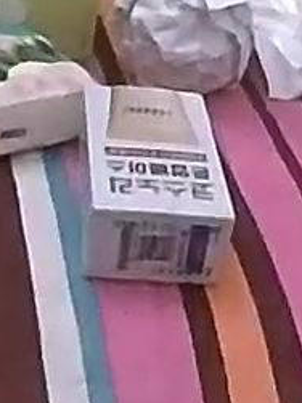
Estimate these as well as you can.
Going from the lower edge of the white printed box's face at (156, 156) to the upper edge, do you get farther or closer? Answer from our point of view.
Farther
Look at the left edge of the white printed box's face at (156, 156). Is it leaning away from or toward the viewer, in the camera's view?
Toward
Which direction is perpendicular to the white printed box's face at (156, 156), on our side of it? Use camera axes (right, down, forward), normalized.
(0.16, -0.78, -0.60)
